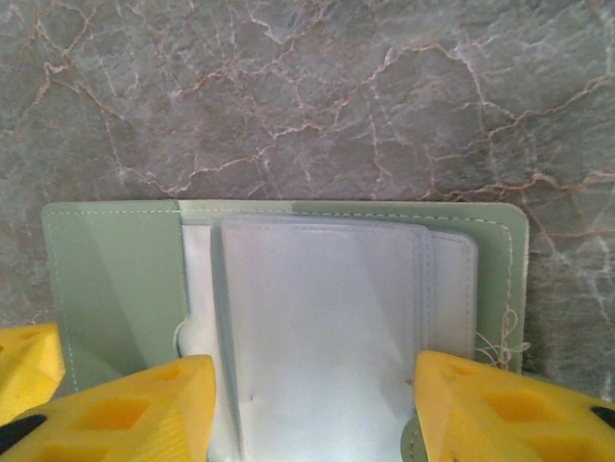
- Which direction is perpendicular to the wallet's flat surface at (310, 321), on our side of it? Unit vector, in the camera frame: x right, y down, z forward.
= x=-0.40, y=0.15, z=-0.91
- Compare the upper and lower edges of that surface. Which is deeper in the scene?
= the lower edge
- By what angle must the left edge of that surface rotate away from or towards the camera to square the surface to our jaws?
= turn it 23° towards the camera
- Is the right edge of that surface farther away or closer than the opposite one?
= closer
